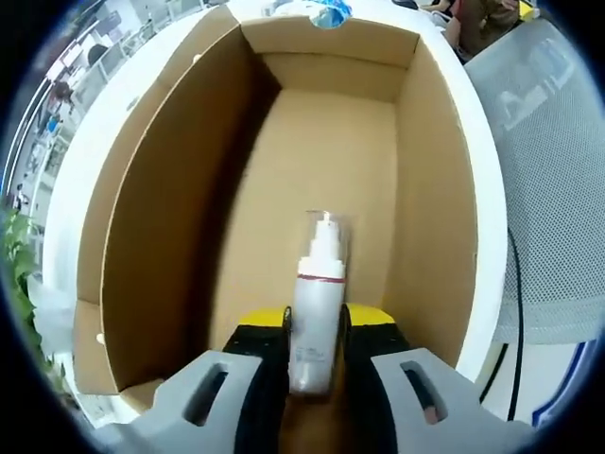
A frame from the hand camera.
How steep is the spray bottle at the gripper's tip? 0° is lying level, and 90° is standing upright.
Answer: 6 degrees
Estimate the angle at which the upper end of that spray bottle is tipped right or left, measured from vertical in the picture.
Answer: 7 degrees right
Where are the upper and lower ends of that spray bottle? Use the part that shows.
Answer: column 327, row 211 and column 306, row 396
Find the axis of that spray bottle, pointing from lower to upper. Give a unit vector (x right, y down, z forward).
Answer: x=0.12, y=-0.95, z=0.30
